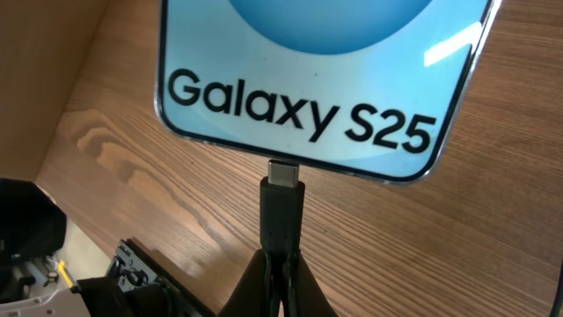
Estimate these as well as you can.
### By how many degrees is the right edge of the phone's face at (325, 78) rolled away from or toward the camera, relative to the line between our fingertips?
6° toward

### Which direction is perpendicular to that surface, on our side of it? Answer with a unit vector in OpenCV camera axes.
[-0.11, 0.23, -0.97]

